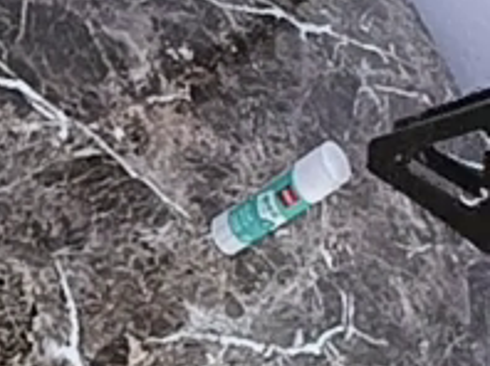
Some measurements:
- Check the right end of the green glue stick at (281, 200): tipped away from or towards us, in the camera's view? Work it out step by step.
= Ends: right (345, 155); left (215, 244)
Axis, left to right (right, down, forward): [0.70, -0.47, -0.54]
Result: Towards us
